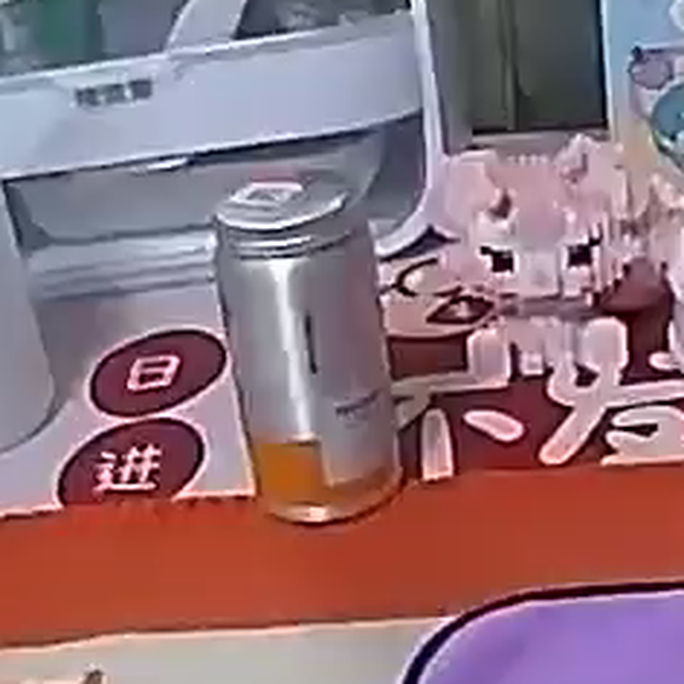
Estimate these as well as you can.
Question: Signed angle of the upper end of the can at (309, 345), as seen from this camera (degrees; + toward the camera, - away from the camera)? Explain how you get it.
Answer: Ends: upper (280, 171); lower (339, 519)
Axis, lower to upper (right, down, forward): (-0.15, -0.90, -0.40)
Result: 24

